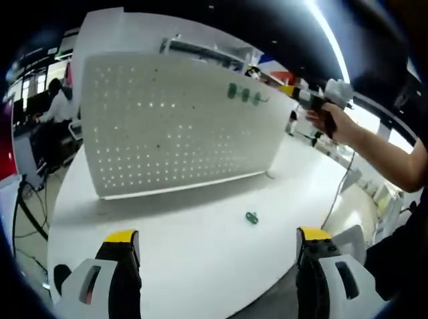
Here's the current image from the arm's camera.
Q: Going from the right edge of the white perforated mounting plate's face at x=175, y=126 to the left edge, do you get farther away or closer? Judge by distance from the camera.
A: closer
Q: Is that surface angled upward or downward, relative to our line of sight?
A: down
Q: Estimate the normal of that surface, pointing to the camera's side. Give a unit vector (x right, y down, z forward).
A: x=0.50, y=0.50, z=-0.71
